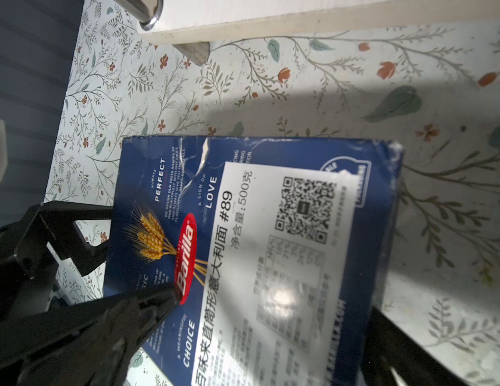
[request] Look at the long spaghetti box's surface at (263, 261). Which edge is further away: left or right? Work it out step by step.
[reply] Normal (right, down, forward): [-0.58, -0.08, -0.81]
Result: the left edge
